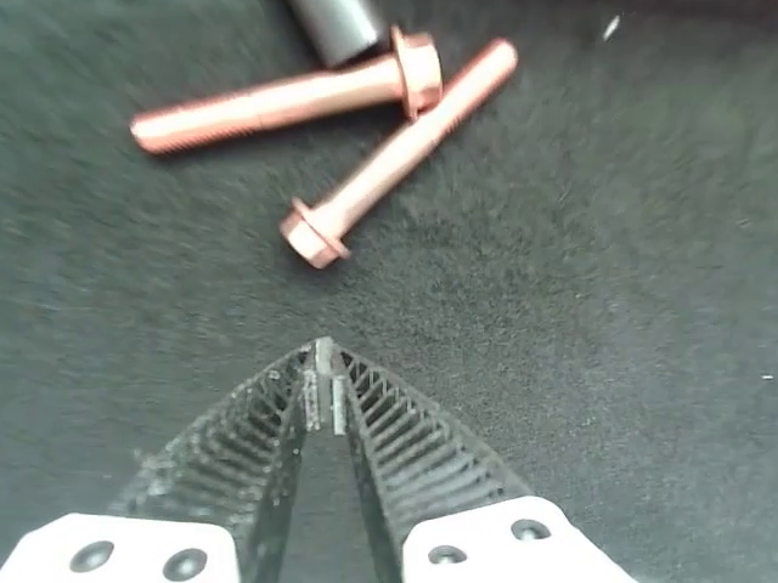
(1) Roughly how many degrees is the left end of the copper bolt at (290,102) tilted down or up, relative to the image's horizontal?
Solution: Down by 13°.
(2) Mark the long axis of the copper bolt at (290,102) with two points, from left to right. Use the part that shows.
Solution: (133,138) and (440,67)
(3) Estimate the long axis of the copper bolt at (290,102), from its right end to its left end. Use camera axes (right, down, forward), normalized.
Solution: (-0.98, 0.22, 0.01)
